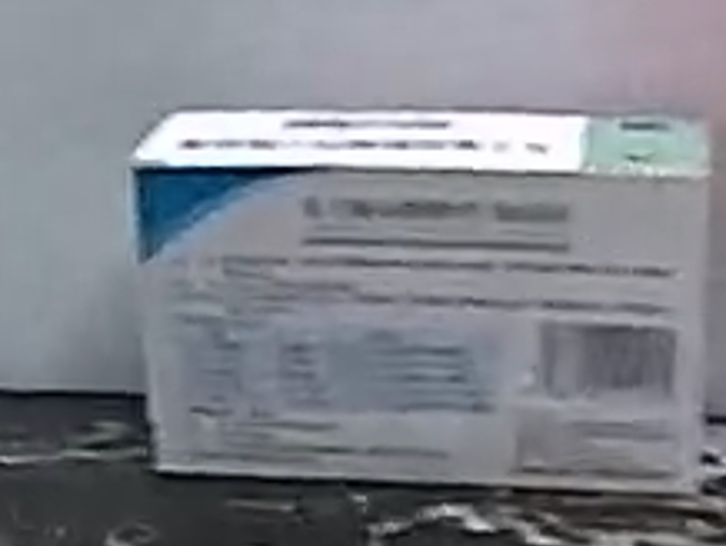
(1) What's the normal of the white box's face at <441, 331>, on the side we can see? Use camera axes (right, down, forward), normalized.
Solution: (-0.15, 0.32, -0.94)
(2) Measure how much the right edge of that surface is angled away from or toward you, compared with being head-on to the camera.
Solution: 7° toward
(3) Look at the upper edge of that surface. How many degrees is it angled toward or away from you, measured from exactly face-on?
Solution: 20° toward
